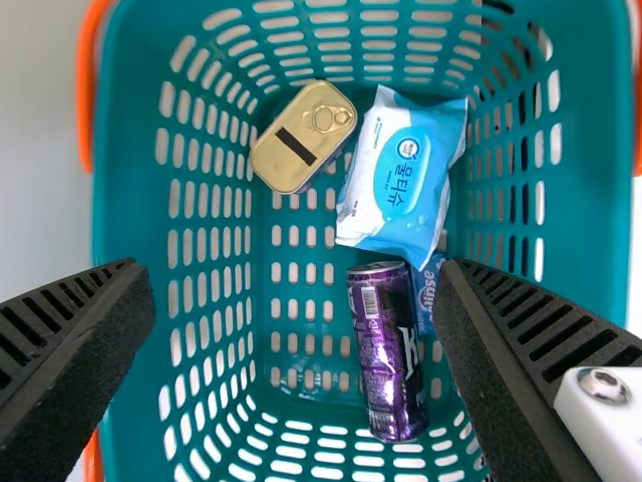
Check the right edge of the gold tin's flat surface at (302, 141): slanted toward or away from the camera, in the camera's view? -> toward
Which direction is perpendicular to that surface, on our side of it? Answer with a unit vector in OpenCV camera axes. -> (-0.11, 0.04, -0.99)
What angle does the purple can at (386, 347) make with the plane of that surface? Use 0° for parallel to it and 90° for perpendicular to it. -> 1 deg
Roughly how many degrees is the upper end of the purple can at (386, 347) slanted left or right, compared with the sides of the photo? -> 7 deg left
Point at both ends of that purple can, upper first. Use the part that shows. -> (375, 263) and (398, 441)
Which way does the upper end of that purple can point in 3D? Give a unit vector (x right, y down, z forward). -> (-0.13, -0.99, -0.05)
